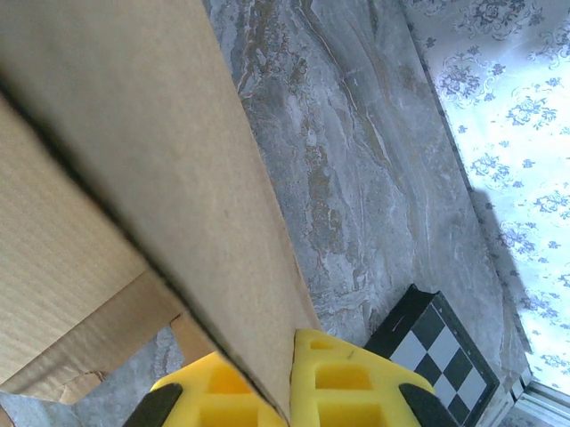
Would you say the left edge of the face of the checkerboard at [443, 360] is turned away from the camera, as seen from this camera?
no
